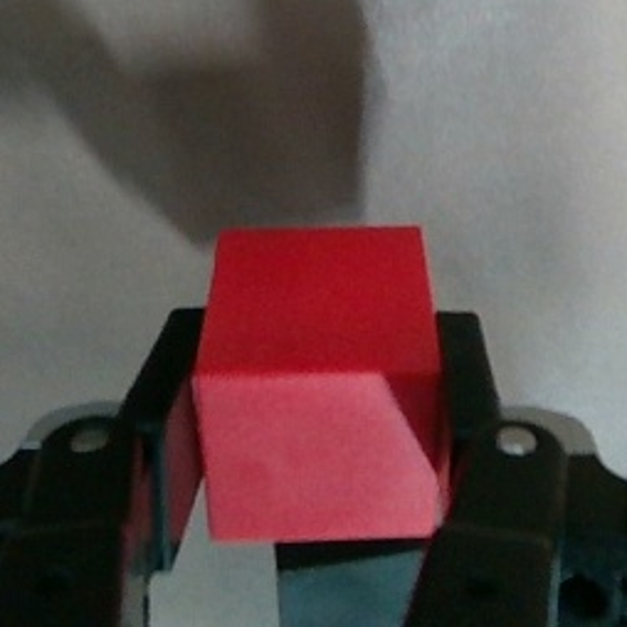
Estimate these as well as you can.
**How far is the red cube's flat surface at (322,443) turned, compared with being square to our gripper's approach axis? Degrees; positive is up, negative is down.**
-15

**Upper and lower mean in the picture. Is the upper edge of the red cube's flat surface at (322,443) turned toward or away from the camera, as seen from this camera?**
toward

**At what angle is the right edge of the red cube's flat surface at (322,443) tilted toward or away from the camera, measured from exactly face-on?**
1° toward

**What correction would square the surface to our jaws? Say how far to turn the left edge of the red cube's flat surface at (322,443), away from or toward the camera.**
turn it 2° away from the camera

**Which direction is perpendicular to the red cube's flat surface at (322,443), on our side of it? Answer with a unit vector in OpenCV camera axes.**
(-0.03, 0.58, -0.82)

